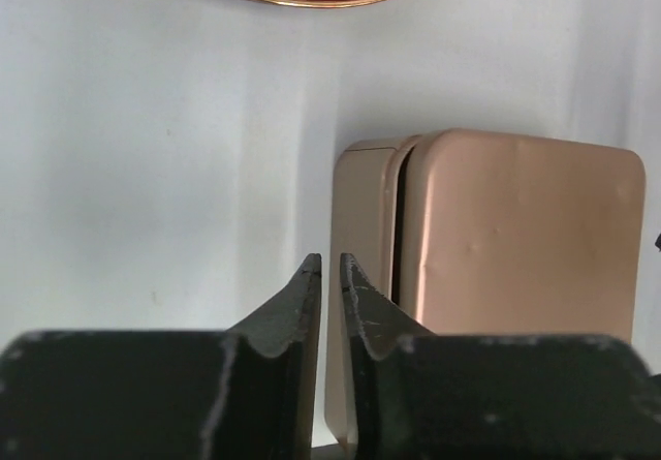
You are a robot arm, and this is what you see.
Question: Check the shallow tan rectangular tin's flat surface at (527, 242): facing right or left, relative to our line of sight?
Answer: Right

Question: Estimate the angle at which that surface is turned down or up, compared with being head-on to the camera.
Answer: 6 degrees down

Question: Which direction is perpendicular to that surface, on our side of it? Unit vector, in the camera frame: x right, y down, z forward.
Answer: (0.38, 0.05, -0.92)

